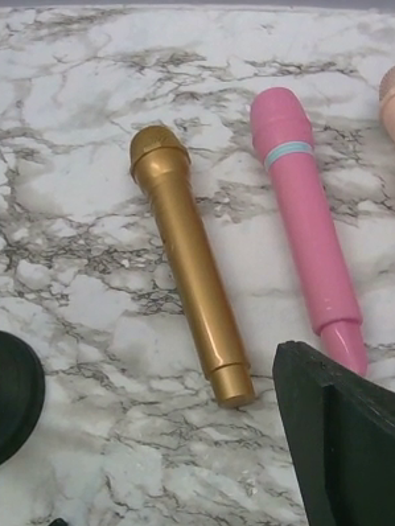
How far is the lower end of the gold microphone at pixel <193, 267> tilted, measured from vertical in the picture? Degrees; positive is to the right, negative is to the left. 18
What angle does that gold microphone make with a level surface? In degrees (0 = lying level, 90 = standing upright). 3°
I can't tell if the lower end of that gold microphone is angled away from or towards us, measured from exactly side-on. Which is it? Towards
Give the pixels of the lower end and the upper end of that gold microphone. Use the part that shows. <237, 406> and <149, 126>
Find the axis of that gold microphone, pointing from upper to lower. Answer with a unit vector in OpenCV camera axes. [0.27, 0.83, -0.49]
